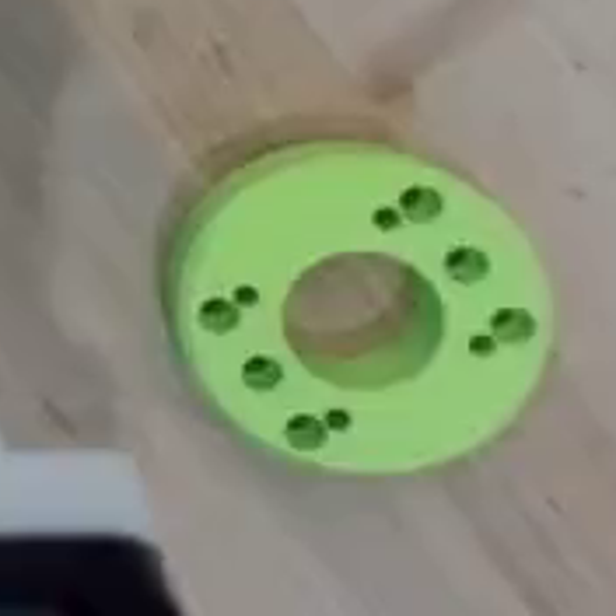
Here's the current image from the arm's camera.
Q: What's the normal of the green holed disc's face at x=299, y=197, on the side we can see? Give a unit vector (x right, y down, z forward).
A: x=0.28, y=0.38, z=-0.88
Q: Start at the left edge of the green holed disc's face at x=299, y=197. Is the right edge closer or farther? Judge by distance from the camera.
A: farther
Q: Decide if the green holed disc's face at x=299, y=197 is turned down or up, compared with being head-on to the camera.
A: down
